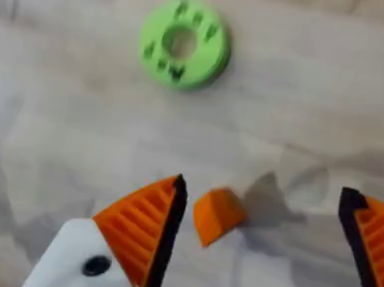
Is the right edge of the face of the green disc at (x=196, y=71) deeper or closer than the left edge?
closer
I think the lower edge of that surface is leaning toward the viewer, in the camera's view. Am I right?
yes
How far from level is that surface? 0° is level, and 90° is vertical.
2 deg
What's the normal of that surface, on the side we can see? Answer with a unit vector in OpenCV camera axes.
x=-0.38, y=-0.10, z=-0.92
